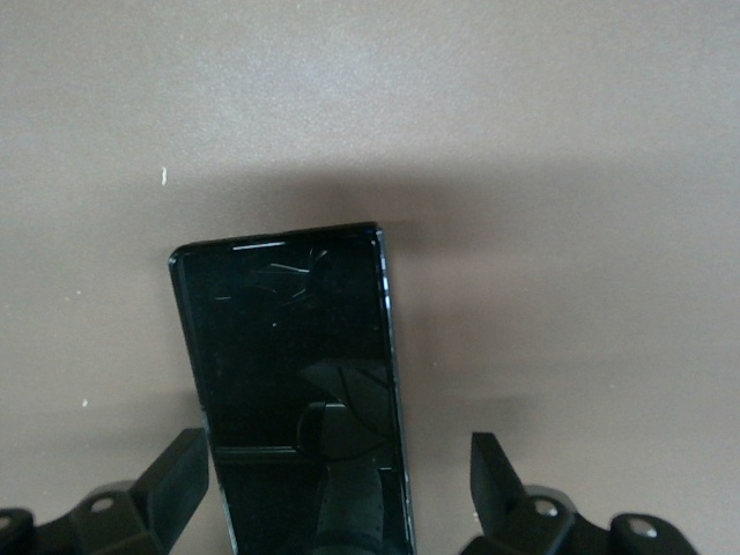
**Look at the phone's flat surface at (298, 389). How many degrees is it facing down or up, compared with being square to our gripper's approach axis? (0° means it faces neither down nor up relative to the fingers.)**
Down by 7°

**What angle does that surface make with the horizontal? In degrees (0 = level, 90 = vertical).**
2°

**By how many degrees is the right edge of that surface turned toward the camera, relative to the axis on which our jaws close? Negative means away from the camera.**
1

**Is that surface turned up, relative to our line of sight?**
No

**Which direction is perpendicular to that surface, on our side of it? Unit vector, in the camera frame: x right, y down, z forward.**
(-0.02, 0.23, -0.97)

